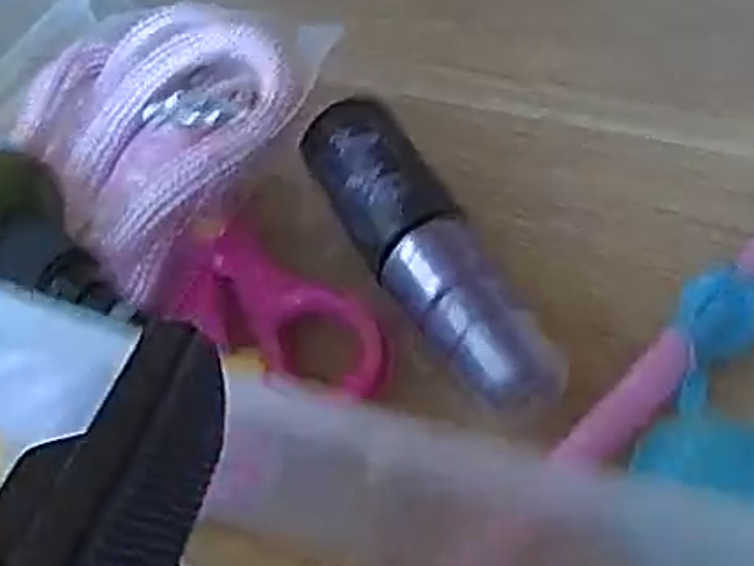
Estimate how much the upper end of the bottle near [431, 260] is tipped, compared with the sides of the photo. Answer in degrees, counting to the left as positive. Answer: 35
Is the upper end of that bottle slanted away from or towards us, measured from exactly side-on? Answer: away from us
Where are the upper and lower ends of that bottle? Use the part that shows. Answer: [327, 109] and [537, 410]
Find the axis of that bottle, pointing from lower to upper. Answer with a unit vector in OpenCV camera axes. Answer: [-0.48, -0.74, 0.46]
